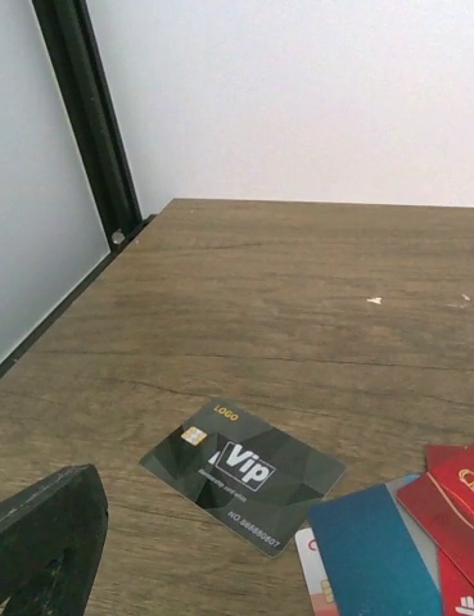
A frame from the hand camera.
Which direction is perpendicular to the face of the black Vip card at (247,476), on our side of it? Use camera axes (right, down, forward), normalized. (-0.14, -0.82, -0.56)
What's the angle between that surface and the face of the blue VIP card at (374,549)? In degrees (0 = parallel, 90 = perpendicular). 1°
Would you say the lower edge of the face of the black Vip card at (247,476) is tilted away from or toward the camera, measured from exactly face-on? Toward the camera
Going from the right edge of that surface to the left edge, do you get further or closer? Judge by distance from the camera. Further
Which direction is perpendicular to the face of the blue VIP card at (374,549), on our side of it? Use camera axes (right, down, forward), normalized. (-0.15, -0.82, -0.55)
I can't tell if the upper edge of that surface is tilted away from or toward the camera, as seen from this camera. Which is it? Away from the camera
